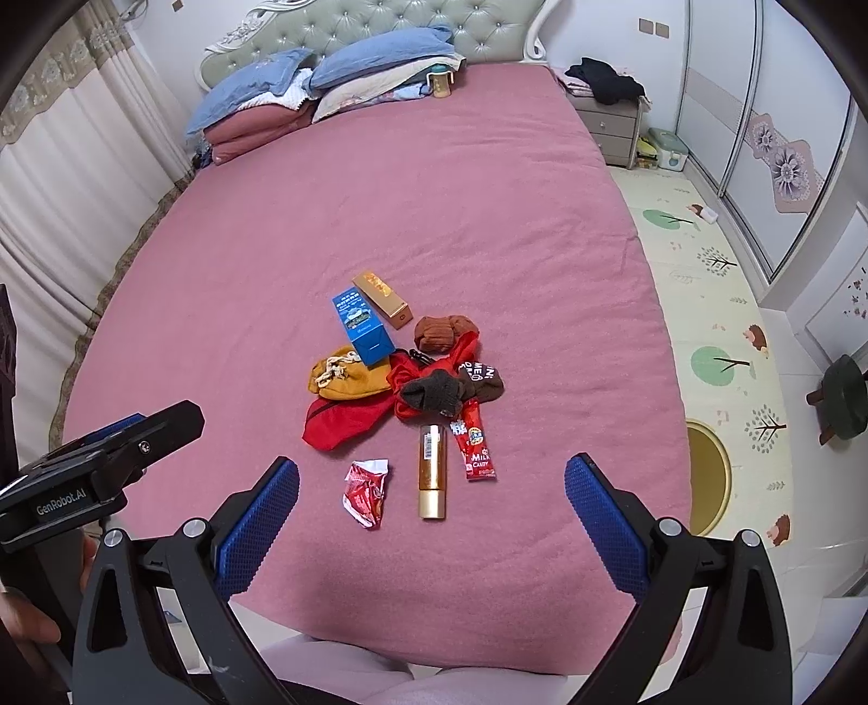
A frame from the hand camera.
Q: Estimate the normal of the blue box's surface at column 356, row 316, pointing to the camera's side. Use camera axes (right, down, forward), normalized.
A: (-0.33, -0.74, -0.59)
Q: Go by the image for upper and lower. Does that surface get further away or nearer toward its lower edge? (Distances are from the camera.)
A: nearer
